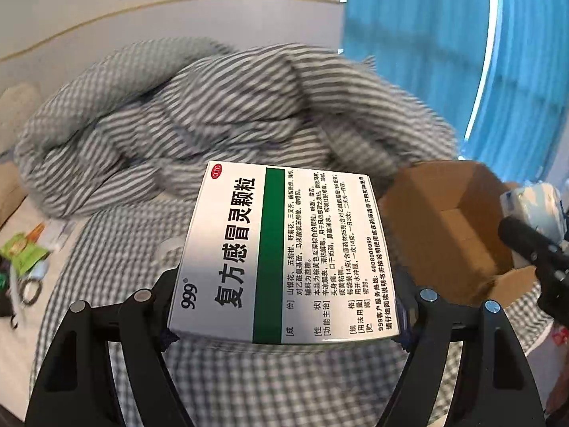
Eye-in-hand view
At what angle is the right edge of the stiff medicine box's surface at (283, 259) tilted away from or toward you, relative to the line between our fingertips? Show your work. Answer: Normal (right, down, forward): [0.12, -0.57, -0.82]
Line between the fingertips: [1.00, 0.00, 0.01]
Result: 6 degrees away.
